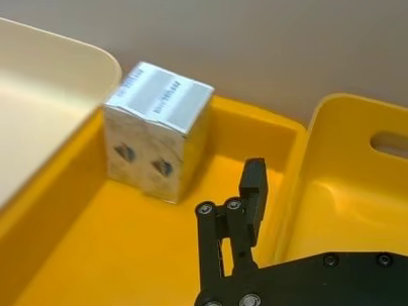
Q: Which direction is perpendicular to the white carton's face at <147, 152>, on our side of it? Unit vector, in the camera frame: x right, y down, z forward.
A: x=-0.47, y=0.65, z=-0.60
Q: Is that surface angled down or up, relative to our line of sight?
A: down
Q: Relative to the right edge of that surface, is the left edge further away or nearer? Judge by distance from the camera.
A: further away
